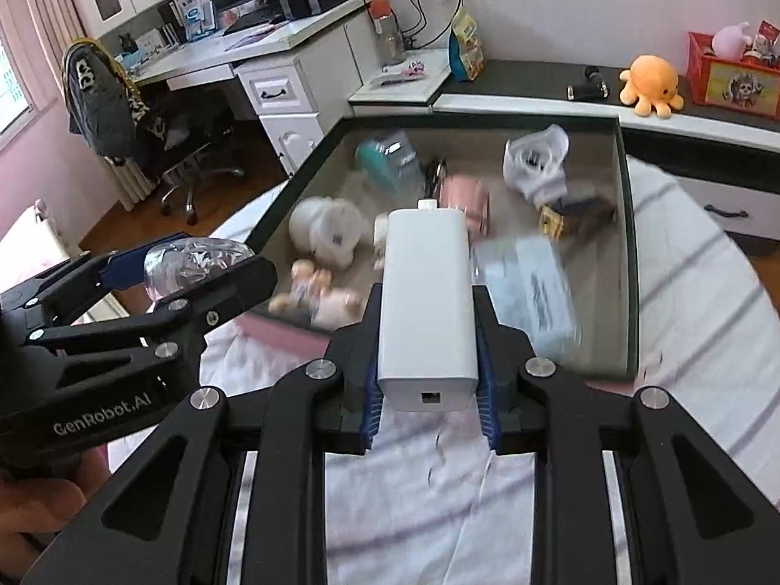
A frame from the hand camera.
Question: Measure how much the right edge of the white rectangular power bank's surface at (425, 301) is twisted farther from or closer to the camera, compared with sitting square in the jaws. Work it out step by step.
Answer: Normal (right, down, forward): [-0.11, -0.56, -0.82]
Line between the fingertips: [1.00, 0.01, -0.09]
Result: Closer by 3°.

